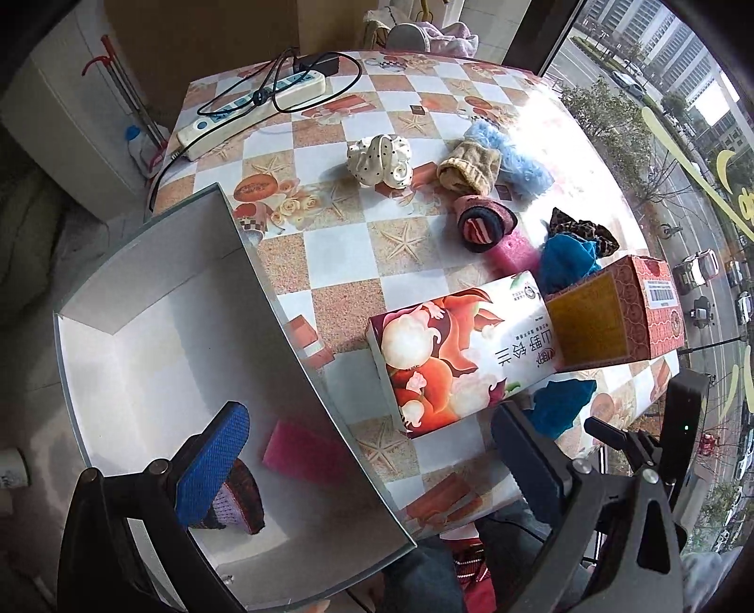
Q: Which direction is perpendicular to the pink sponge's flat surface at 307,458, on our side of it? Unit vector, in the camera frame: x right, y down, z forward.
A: (0.13, -0.29, -0.95)
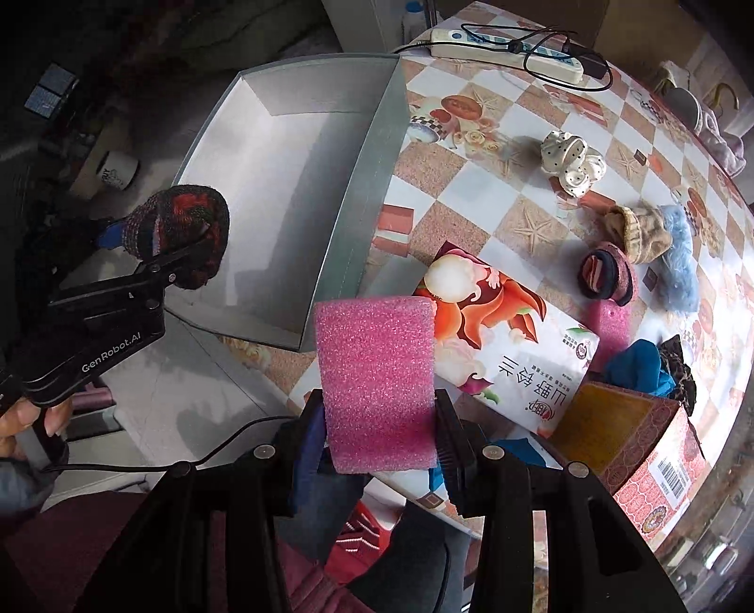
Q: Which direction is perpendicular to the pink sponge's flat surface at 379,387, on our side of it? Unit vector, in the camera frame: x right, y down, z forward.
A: (-0.02, -0.02, -1.00)
